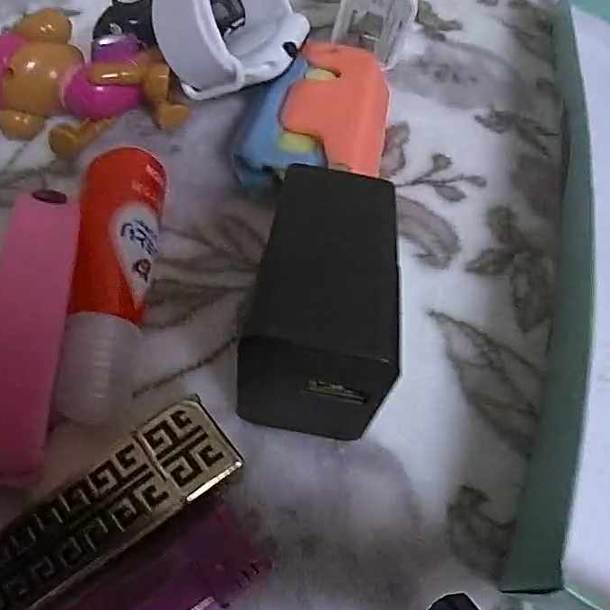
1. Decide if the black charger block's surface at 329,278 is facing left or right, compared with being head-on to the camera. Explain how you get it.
Normal (right, down, forward): [0.15, -0.56, -0.81]
Result: right
